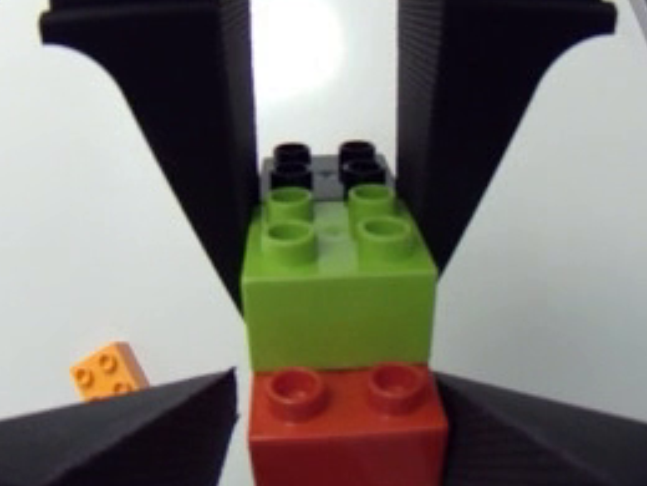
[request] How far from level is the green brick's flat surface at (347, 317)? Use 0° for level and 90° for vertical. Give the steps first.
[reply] Normal (right, down, forward): [0.06, 0.41, -0.91]
Up: [-0.06, -0.17, -0.98]
Result: 34 deg
